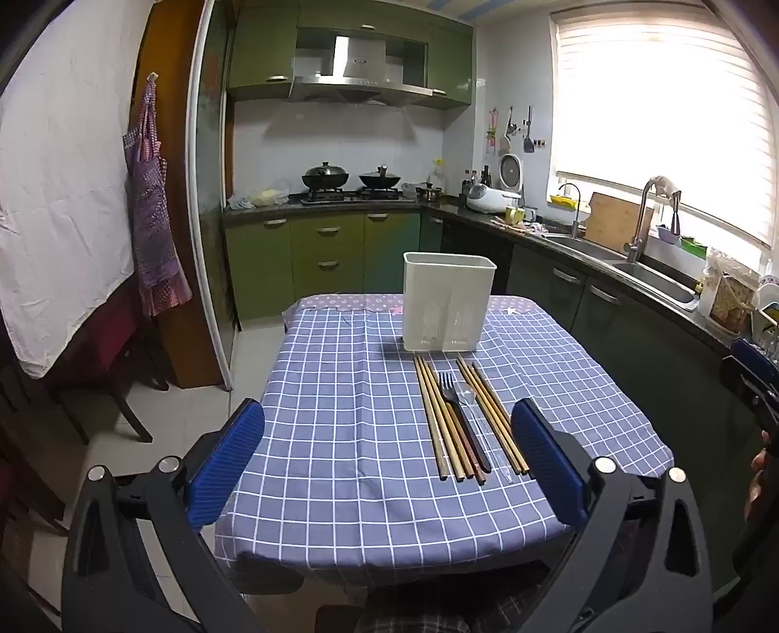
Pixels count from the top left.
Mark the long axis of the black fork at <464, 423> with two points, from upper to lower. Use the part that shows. <439, 373> and <489, 472>
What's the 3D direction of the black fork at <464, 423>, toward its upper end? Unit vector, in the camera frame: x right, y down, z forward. [-0.20, -0.49, 0.85]
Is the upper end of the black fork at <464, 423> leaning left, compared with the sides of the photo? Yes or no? Yes
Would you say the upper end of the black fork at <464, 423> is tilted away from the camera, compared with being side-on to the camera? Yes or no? Yes
